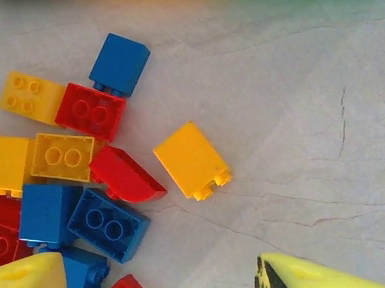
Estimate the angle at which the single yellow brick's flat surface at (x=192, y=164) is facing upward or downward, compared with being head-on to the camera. Up by 4°
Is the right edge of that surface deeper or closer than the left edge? Closer
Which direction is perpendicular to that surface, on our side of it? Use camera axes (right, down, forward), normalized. x=-0.18, y=-0.12, z=-0.98
